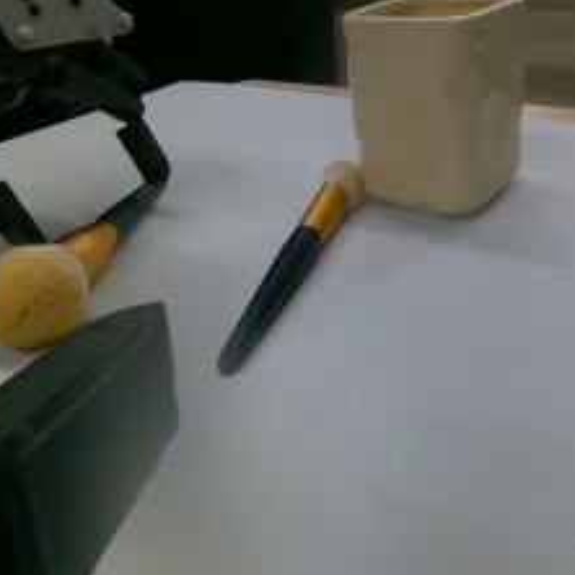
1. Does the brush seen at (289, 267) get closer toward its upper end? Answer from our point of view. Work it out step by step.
Ends: upper (356, 166); lower (220, 372)
Axis, lower to upper (right, down, forward): x=0.39, y=-0.63, z=0.67
Result: No.
